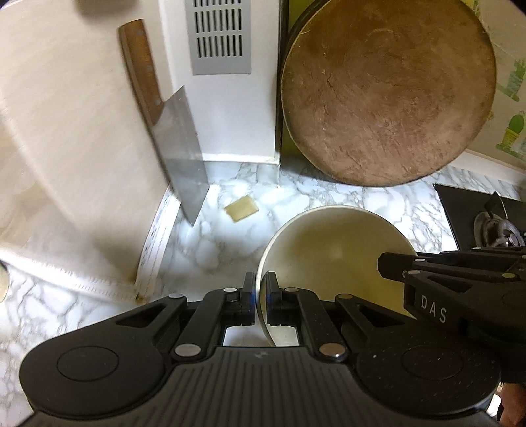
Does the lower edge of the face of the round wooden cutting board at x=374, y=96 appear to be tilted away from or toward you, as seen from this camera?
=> away
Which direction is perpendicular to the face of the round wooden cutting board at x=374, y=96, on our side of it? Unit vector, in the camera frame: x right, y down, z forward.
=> x=0.04, y=0.81, z=-0.58
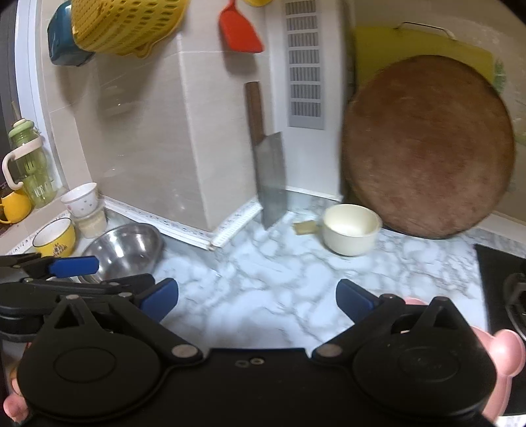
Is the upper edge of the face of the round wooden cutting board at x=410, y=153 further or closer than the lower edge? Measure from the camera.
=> closer
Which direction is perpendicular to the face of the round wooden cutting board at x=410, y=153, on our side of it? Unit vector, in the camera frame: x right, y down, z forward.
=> x=-0.40, y=0.54, z=-0.74
